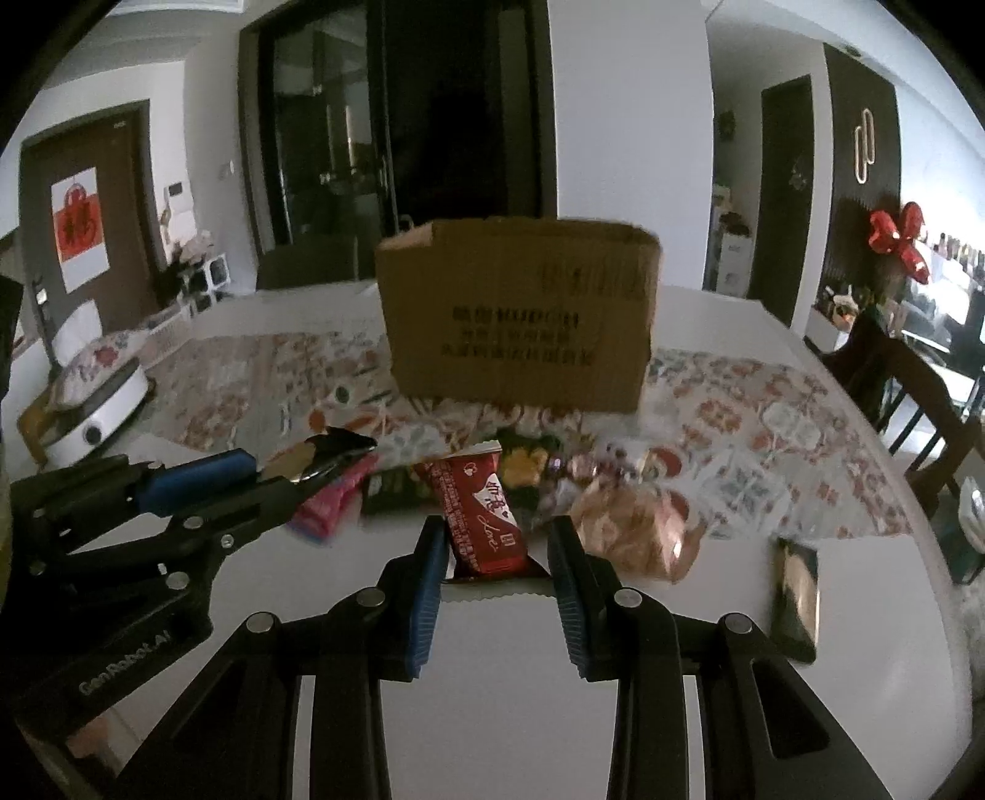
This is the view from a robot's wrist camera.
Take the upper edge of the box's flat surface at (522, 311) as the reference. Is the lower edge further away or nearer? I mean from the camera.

further away

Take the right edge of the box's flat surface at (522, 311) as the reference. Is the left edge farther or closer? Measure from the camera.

farther

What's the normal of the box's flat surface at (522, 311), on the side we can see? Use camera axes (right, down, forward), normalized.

x=-0.22, y=0.57, z=-0.79

